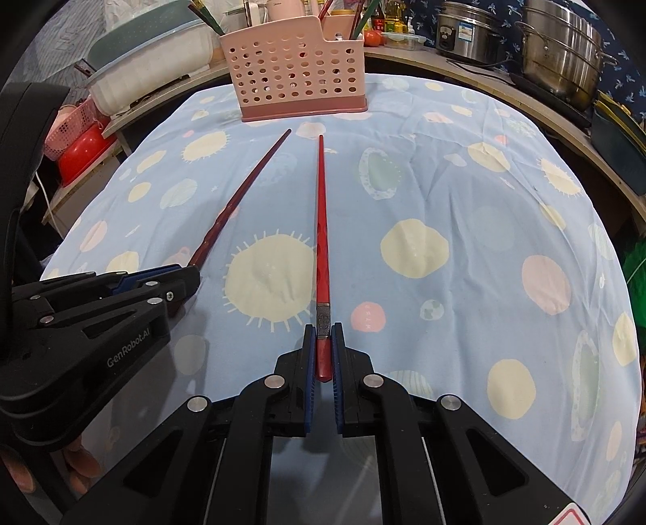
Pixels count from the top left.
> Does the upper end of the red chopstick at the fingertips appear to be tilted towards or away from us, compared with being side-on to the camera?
away
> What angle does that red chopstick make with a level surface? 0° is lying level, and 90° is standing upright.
3°
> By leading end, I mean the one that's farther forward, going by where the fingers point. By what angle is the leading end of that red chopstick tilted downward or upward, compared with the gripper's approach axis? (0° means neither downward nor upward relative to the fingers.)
40° up
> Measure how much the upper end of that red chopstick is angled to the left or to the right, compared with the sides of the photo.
1° left
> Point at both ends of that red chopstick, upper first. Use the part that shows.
(320, 135) and (324, 381)
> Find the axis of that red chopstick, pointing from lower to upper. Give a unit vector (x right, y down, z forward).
x=-0.01, y=-0.79, z=0.61
